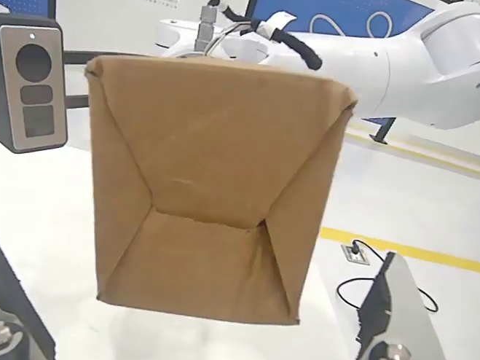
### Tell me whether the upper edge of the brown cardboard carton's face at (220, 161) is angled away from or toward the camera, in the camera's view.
Toward

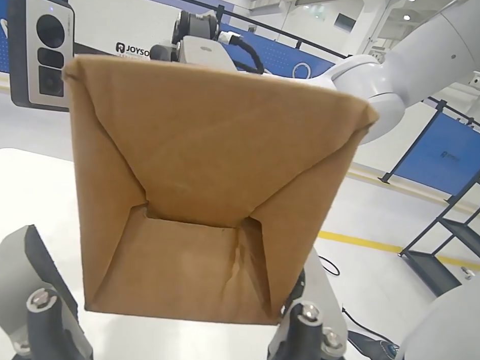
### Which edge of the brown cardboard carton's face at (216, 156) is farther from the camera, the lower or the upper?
Lower

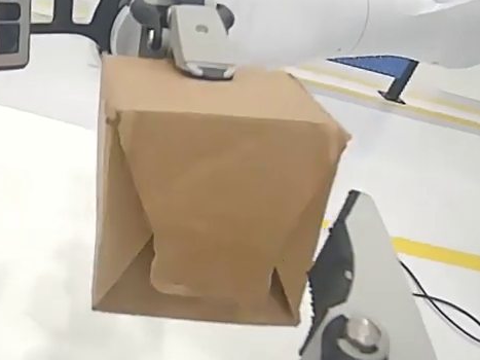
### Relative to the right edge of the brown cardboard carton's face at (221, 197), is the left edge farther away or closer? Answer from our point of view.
Closer

